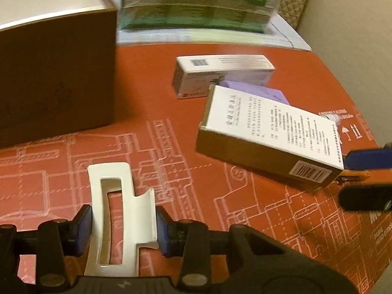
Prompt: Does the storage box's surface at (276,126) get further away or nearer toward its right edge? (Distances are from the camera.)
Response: further away

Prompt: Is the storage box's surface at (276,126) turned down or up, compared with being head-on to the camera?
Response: up

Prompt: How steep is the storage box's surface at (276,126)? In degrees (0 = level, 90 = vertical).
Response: 10°

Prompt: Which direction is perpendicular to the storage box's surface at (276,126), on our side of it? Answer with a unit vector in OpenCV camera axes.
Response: [0.12, -0.55, -0.82]

